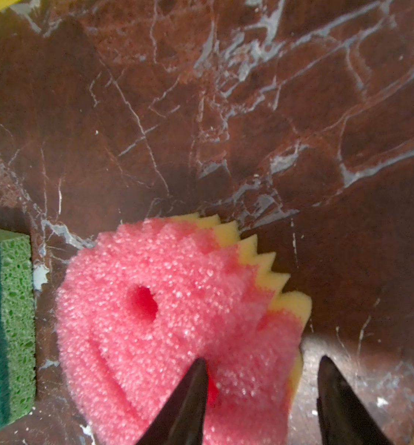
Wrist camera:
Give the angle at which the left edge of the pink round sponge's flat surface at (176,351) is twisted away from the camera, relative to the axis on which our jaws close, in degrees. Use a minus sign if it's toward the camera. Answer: 19
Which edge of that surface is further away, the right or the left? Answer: Left.
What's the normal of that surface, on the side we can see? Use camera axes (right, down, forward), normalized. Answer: x=-0.51, y=-0.01, z=-0.86
